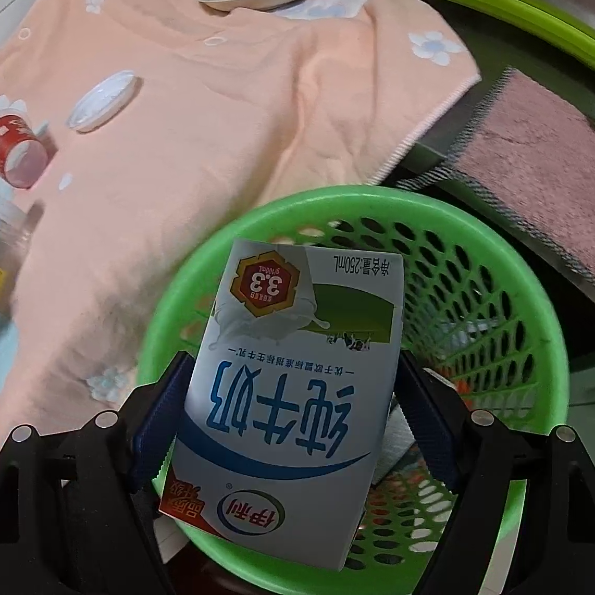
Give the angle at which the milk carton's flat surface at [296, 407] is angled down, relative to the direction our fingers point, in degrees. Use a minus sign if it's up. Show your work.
Normal (right, down, forward): [-0.11, -0.35, -0.93]
Fingers: [-0.02, -0.33, 0.94]
Result: -40
